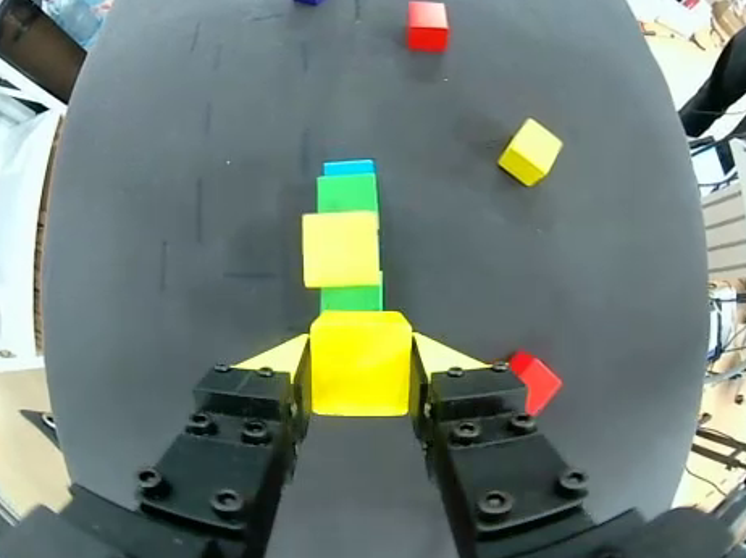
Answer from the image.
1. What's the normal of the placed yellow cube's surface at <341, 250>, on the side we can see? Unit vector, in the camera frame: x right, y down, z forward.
[-0.03, -0.02, -1.00]
